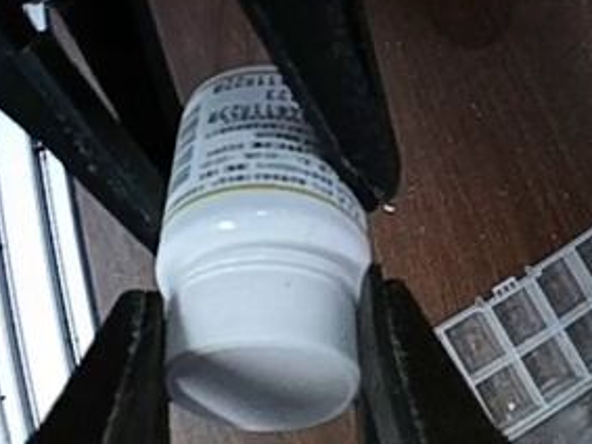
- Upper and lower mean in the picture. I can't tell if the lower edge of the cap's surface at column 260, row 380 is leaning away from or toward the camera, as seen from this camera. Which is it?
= away
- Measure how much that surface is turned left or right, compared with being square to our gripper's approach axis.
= left by 1°
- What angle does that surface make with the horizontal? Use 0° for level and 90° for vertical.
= 52°
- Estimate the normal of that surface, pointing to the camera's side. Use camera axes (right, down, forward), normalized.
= (0.03, 0.72, -0.69)
